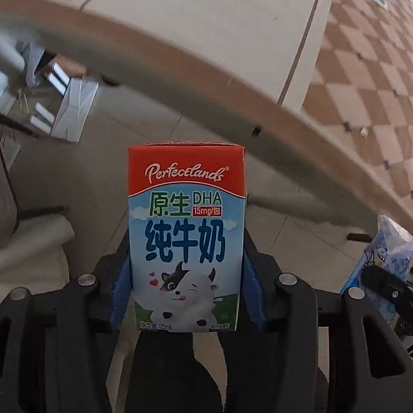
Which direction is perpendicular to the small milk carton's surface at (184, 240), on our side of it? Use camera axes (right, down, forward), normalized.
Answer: x=0.09, y=0.13, z=-0.99
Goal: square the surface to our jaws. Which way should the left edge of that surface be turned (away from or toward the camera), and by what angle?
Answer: 0 deg
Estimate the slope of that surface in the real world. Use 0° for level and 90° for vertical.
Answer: 6 deg
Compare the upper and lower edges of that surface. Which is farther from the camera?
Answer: lower
